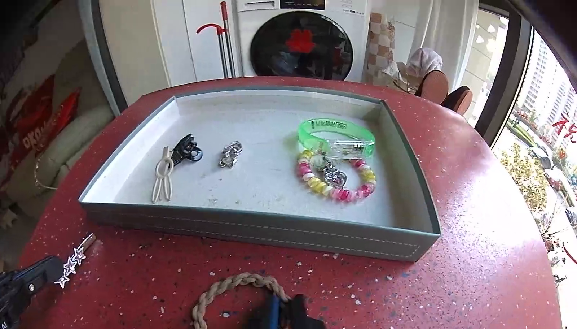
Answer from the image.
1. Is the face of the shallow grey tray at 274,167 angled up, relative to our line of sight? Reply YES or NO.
YES
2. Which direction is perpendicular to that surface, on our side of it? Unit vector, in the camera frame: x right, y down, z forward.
x=0.00, y=-0.77, z=-0.64
